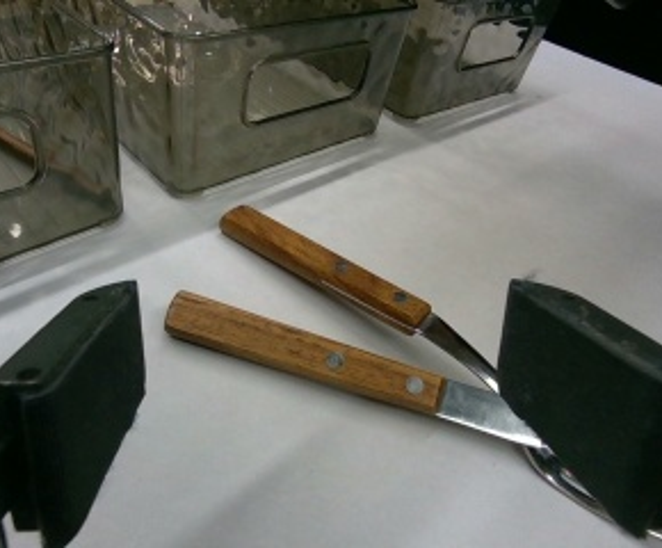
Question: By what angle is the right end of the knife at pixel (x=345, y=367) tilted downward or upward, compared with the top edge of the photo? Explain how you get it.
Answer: Ends: right (x=545, y=430); left (x=168, y=311)
Result: down by 18°

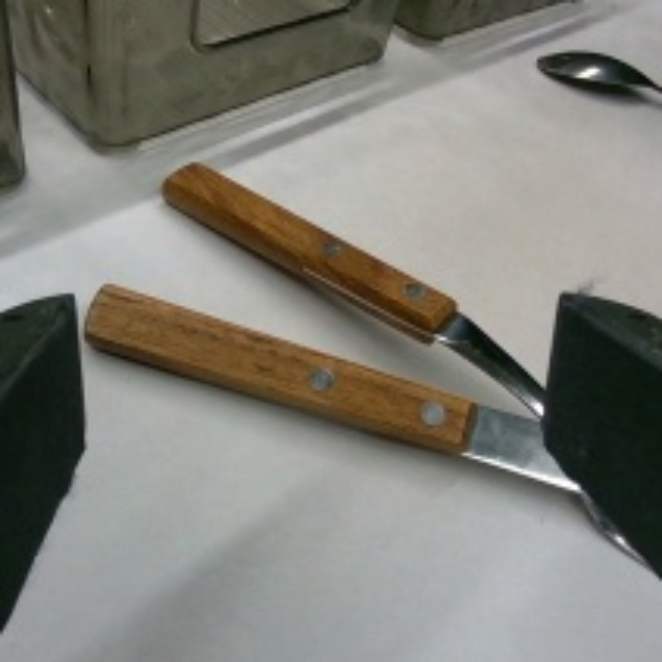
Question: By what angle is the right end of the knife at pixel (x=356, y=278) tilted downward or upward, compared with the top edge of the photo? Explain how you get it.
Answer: Ends: right (x=556, y=389); left (x=168, y=173)
Result: down by 29°

